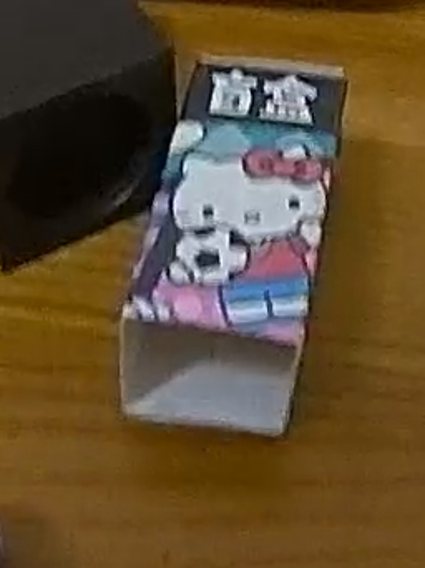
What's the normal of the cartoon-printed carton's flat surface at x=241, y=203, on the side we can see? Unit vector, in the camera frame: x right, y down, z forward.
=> (-0.02, -0.62, -0.79)
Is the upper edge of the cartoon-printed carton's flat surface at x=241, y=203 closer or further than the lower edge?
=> Further
